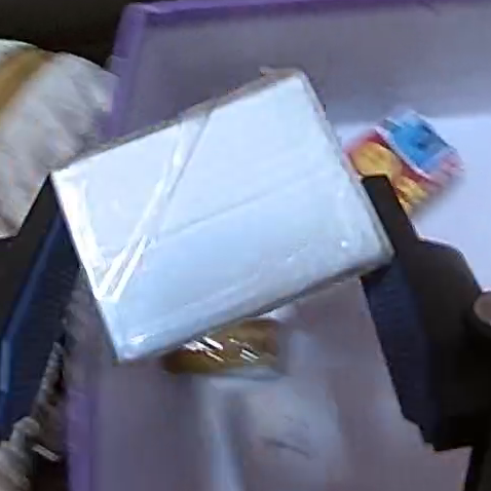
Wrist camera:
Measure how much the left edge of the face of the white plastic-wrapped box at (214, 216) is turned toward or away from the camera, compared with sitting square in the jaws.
3 deg toward
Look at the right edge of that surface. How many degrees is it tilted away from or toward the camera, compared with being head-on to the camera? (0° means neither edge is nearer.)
3 deg away
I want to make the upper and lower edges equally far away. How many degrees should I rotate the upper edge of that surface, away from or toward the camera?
turn it 7 deg toward the camera
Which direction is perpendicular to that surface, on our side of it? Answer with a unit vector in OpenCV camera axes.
[0.10, -0.08, -0.99]
